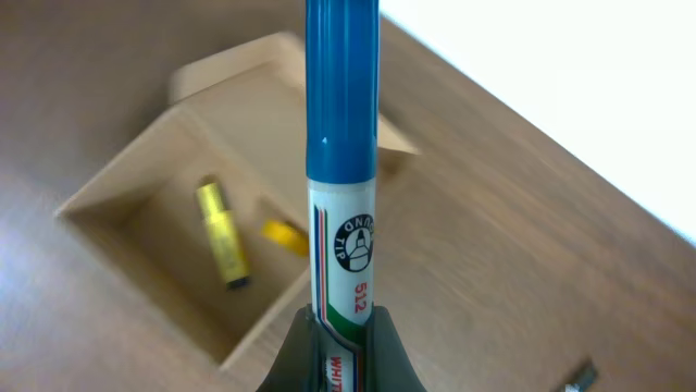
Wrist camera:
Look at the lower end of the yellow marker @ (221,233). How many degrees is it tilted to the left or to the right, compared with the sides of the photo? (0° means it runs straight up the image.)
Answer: 18 degrees right
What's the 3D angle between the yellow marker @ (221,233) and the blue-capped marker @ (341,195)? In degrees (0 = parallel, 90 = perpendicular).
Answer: 28 degrees
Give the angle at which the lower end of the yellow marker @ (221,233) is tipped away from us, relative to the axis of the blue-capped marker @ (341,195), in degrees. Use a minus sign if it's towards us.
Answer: -26
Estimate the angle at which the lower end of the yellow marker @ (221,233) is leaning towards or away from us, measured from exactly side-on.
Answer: 7 degrees towards
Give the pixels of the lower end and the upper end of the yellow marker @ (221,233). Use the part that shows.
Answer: (239,287) and (204,179)
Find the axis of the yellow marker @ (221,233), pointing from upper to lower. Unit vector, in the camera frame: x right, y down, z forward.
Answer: x=0.34, y=0.93, z=-0.11
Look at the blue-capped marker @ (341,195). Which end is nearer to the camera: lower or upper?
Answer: Upper
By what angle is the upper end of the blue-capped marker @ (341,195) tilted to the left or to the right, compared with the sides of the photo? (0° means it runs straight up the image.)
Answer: 1 degree left
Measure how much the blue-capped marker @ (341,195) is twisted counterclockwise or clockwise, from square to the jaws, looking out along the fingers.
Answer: 1 degree CCW
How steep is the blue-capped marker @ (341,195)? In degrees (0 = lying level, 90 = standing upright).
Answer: 23 degrees
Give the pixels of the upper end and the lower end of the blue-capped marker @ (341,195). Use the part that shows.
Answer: (339,0) and (344,390)
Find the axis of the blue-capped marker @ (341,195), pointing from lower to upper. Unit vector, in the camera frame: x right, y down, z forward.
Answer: x=-0.01, y=-0.97, z=-0.24
